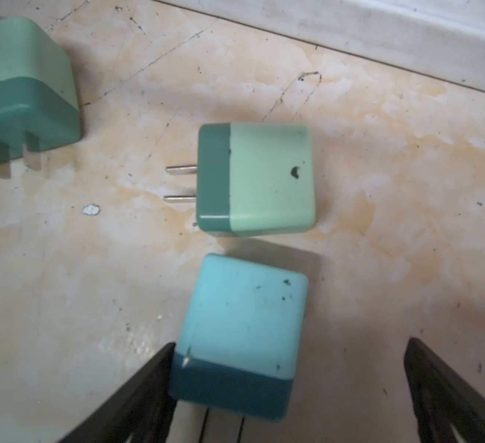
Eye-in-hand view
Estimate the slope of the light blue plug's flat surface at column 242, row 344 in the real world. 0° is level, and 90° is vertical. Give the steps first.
Normal (right, down, forward): x=-0.16, y=-0.25, z=-0.96
Up: x=-0.16, y=-0.18, z=-0.97
Result: 4 degrees.

